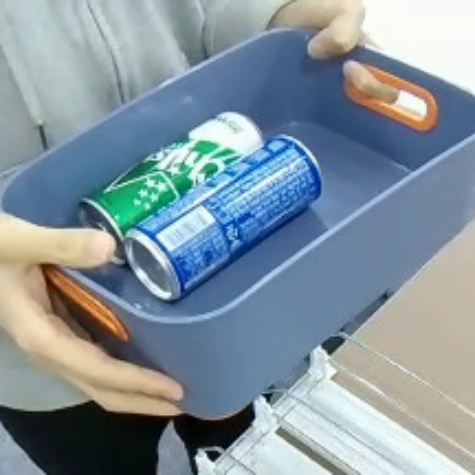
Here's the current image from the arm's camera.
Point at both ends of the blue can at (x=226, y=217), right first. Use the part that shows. (x=312, y=155) and (x=141, y=281)
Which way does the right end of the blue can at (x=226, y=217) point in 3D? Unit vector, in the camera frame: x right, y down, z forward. (0.70, -0.54, 0.47)
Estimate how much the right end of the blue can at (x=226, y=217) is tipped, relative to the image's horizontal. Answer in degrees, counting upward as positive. 36
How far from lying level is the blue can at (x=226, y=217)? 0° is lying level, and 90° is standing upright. 0 deg
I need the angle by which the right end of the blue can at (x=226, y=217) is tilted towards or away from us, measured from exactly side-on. away from us by 29 deg
